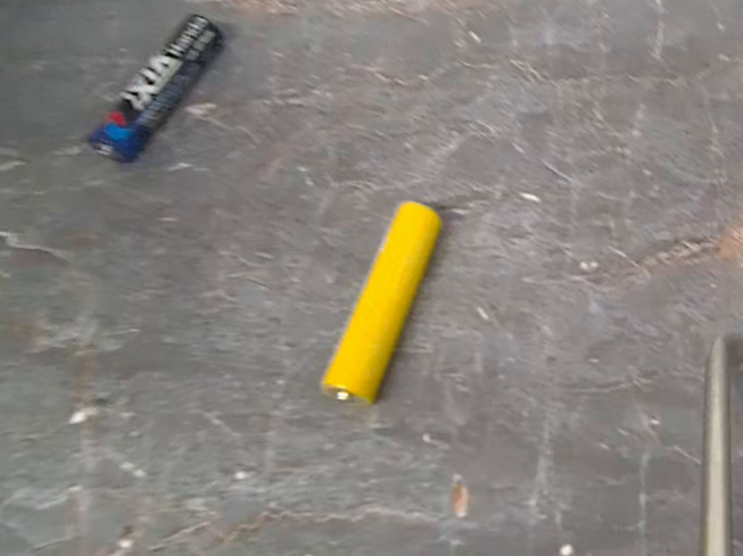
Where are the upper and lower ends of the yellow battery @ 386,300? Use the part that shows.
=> 423,205 and 346,400
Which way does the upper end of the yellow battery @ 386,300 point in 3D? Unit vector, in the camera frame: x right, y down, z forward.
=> [0.34, -0.87, 0.35]
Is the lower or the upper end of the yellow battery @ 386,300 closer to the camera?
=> Lower
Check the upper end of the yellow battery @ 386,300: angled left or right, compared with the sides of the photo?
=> Right
